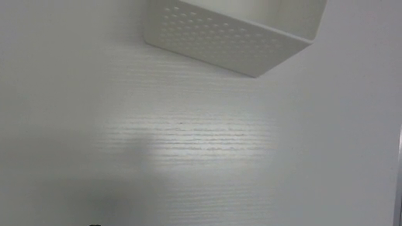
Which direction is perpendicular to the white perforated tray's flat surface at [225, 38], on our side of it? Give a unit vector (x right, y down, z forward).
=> x=-0.25, y=0.95, z=-0.17
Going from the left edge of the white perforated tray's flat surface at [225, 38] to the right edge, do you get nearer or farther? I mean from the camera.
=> Nearer
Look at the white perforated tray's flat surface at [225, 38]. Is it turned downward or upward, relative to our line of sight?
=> Down
